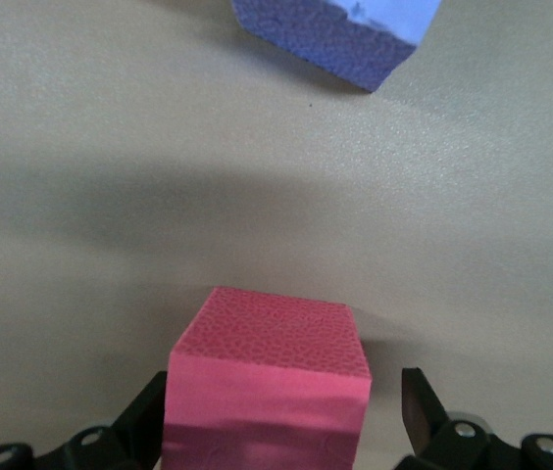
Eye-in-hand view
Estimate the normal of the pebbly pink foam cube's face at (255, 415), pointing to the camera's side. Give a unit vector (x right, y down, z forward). [-0.06, 0.16, -0.99]
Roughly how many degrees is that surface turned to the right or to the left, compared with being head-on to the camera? to the left by 7 deg
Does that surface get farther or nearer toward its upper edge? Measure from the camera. nearer
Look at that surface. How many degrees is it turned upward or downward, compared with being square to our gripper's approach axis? downward by 3 deg
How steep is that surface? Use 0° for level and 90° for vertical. 1 deg
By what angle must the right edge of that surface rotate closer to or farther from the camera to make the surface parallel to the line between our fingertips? turn it closer to the camera by 2 deg
